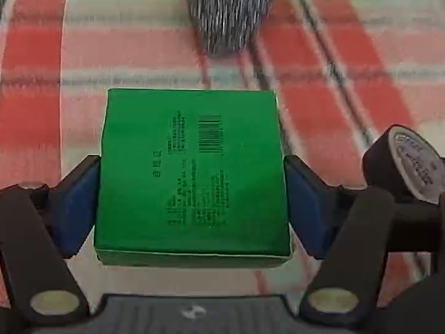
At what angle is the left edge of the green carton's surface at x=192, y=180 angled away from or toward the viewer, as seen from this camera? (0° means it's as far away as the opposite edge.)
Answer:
Toward the viewer by 1°.
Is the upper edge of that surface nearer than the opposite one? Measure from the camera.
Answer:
No.
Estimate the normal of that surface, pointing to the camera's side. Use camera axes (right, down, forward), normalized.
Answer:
[0.07, -0.51, -0.86]
